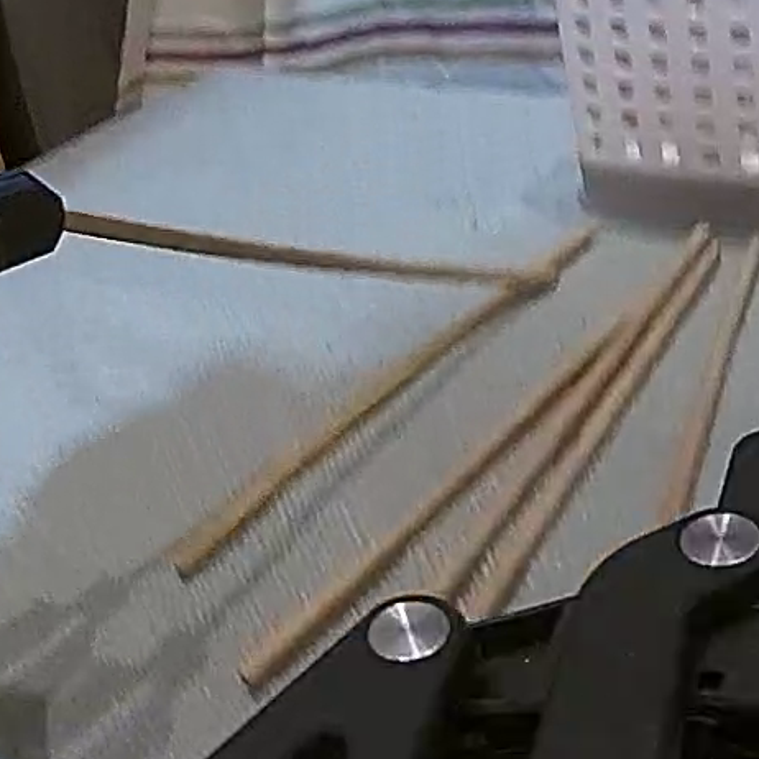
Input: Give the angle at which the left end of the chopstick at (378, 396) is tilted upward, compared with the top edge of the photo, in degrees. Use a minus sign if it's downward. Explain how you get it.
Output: Ends: left (170, 563); right (594, 230)
Result: -38
